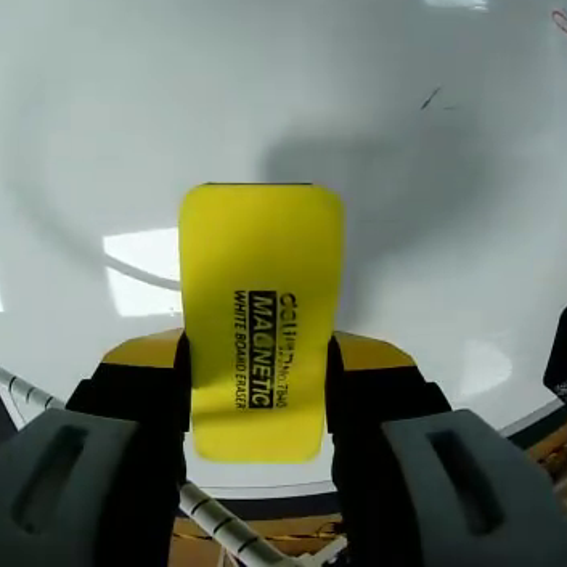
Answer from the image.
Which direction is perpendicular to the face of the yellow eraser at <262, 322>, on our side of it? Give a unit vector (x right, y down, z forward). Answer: (0.06, 0.29, -0.96)
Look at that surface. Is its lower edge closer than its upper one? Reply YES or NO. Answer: NO
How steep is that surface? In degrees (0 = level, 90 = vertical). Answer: 3°
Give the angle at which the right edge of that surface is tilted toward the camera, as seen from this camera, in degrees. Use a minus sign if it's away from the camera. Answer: 0
